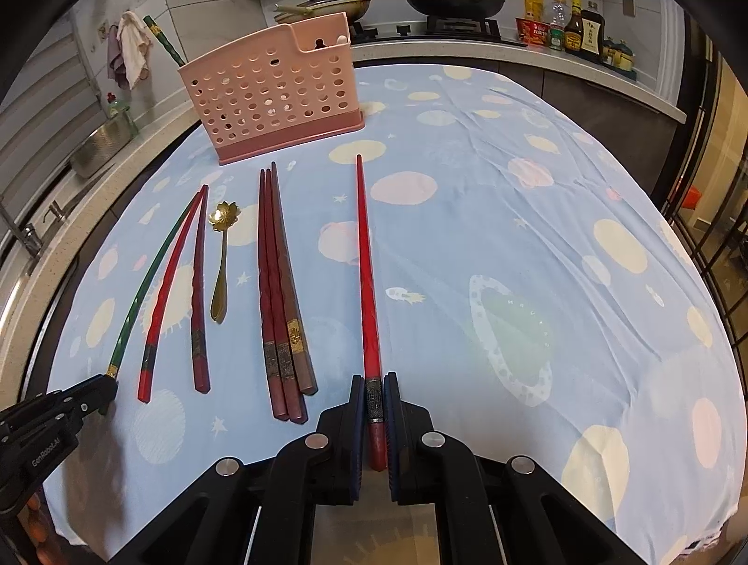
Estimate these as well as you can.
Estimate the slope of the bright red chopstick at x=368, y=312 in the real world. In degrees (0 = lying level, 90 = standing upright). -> 1°
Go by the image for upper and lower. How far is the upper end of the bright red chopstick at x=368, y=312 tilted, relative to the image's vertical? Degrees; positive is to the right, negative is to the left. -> -4
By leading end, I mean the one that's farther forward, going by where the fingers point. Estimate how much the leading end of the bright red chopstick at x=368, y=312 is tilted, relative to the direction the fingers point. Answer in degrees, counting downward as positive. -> -42
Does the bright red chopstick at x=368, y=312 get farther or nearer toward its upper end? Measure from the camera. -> farther
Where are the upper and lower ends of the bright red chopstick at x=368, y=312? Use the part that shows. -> x=358, y=154 and x=380, y=471
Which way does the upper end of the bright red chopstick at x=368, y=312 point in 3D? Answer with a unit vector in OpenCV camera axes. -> x=-0.07, y=-0.78, z=0.63
